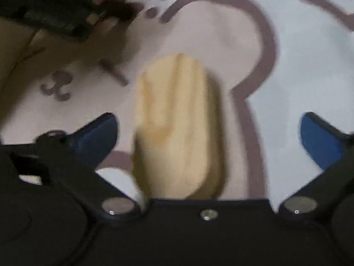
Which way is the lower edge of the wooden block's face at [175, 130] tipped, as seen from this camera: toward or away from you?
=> Toward.
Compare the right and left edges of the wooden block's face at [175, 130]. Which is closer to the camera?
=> Right.
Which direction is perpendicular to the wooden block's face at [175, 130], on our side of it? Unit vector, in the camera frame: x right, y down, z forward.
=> x=-0.34, y=-0.41, z=-0.85
